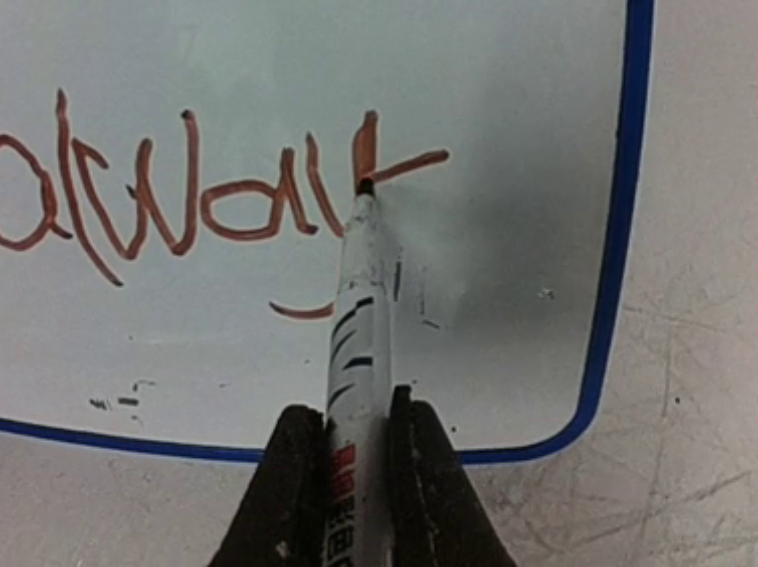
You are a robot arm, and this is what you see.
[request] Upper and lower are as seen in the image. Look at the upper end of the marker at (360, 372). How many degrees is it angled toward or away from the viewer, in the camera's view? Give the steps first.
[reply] Ends: upper (364, 179); lower (355, 566)
Axis, lower to upper (right, down, forward): (-0.01, -0.60, 0.80)
Result: 51° away
